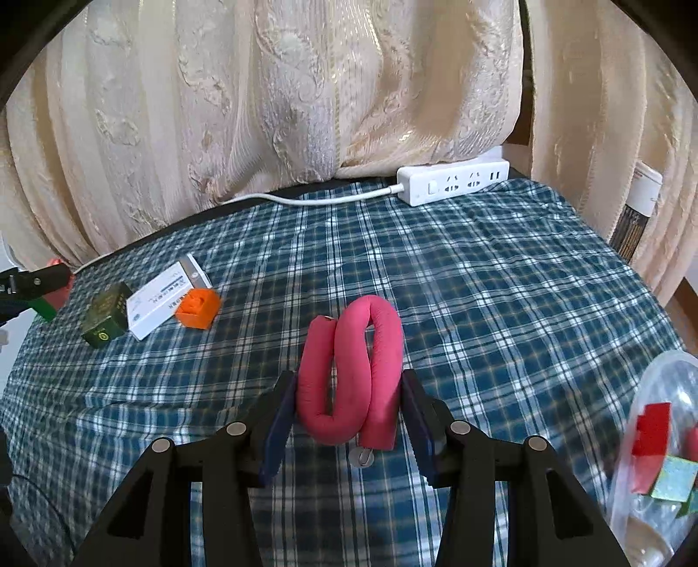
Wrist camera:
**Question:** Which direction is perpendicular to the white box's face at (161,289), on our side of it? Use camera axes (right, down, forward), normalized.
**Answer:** [-0.10, -0.73, -0.68]

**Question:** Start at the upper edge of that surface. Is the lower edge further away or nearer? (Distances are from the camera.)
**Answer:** nearer

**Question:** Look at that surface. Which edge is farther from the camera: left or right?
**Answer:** left

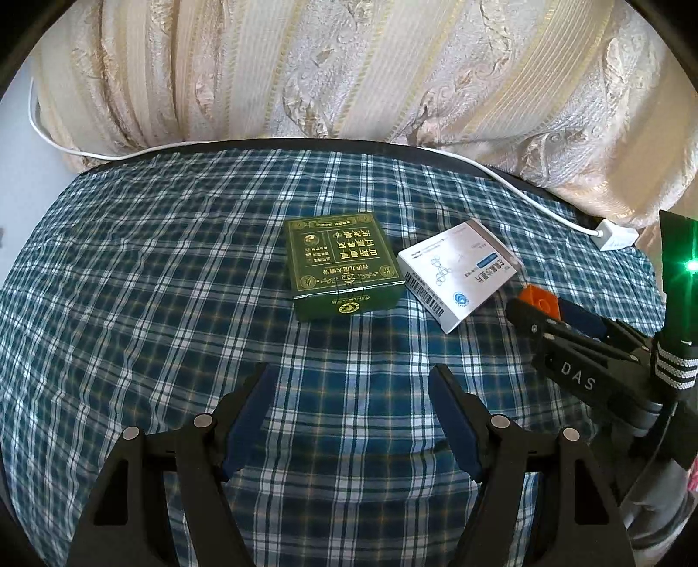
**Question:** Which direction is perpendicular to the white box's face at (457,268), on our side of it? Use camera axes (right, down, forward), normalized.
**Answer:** [0.11, -0.59, -0.80]

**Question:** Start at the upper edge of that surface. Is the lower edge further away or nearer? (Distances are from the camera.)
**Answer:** nearer

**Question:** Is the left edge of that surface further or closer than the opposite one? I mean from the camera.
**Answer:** closer

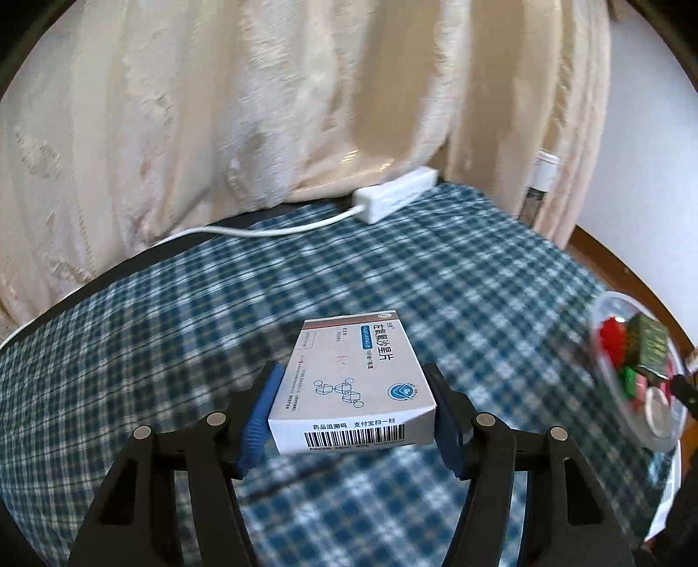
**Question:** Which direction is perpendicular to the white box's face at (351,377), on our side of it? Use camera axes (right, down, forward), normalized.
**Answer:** [-0.09, -0.96, -0.25]

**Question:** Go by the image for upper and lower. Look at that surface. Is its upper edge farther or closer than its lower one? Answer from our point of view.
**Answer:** farther

